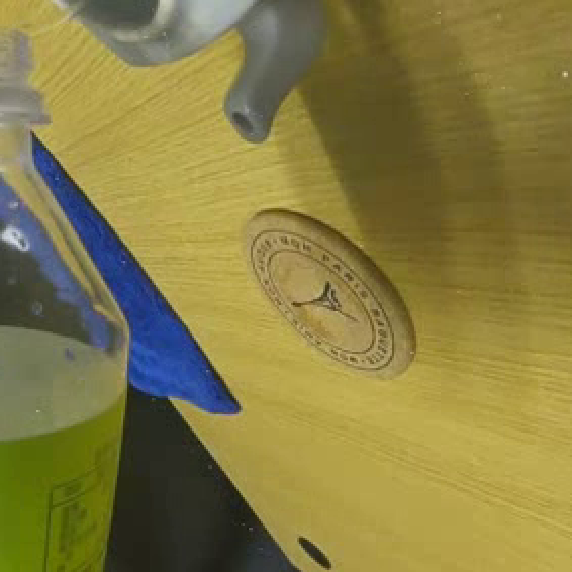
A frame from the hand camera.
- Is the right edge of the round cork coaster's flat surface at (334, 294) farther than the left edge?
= No
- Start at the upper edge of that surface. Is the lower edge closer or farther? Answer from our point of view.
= Farther
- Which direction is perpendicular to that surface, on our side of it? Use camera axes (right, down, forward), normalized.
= x=-0.65, y=0.63, z=-0.43
